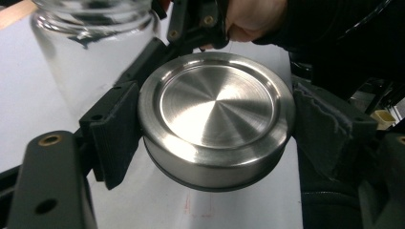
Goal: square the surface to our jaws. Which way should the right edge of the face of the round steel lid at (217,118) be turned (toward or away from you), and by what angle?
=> 0 degrees
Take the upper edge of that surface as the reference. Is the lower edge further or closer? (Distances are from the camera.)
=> closer
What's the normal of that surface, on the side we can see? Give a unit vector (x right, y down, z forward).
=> x=0.01, y=-0.64, z=-0.77
